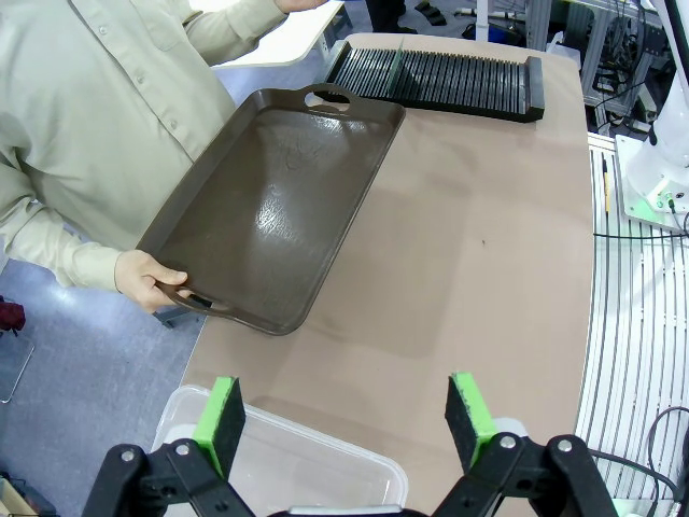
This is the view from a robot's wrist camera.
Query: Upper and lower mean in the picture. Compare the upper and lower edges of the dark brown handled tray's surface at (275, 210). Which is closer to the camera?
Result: The lower edge
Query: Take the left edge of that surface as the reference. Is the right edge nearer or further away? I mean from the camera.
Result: Nearer
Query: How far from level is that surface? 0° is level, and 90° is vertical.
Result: 1 deg
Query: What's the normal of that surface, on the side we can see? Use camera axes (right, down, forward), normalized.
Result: x=-0.19, y=-0.45, z=-0.87
